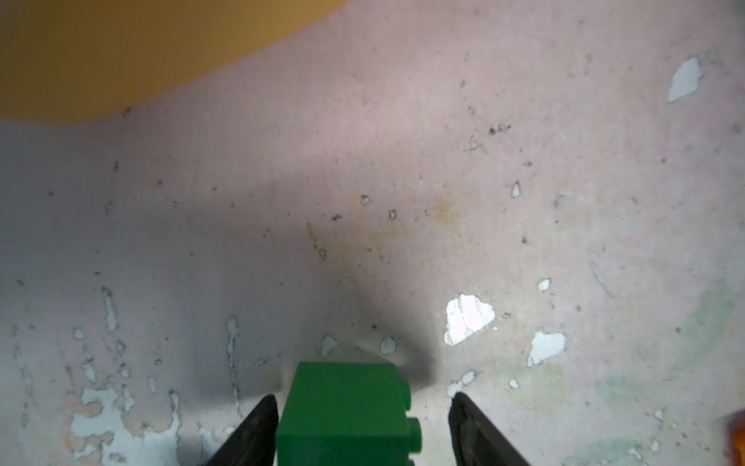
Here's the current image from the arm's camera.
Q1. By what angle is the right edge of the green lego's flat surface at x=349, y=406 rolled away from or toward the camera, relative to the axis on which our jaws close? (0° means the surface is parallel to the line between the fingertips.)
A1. Away from the camera by 2°.

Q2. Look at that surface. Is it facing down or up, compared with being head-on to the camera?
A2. Up.

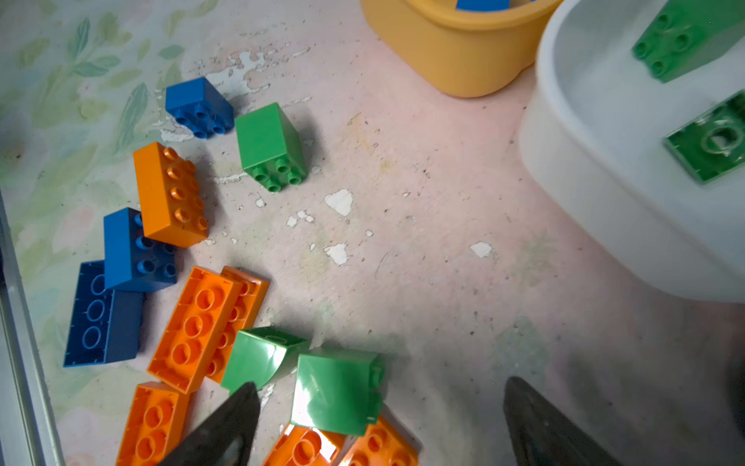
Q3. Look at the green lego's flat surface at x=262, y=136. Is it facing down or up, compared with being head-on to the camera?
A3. Up.

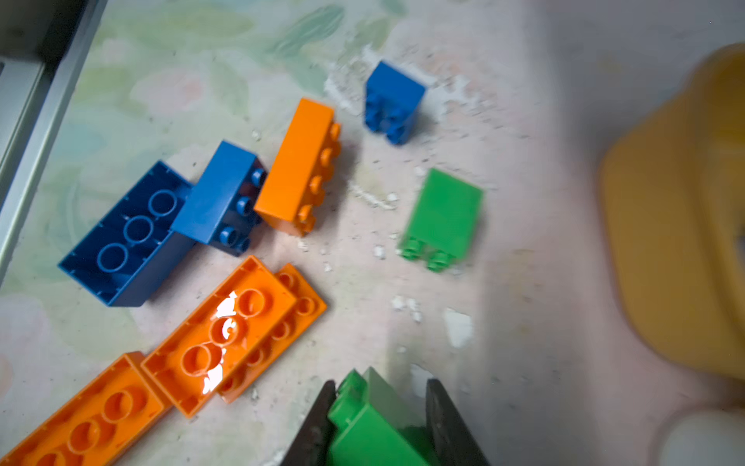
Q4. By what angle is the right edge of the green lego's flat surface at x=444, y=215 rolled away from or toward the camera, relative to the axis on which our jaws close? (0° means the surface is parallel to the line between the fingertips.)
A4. Away from the camera by 4°.

